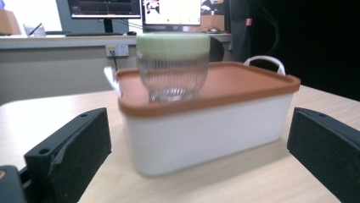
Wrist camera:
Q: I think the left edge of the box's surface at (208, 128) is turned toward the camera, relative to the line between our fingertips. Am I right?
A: Yes.
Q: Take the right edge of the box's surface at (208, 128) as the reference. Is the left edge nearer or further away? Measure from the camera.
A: Nearer.
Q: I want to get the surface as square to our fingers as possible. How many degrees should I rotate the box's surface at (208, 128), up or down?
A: Turn it up by 10 deg.
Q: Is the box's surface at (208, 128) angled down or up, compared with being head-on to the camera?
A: Down.
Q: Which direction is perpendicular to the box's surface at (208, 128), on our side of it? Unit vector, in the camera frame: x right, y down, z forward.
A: [0.38, 0.43, -0.82]
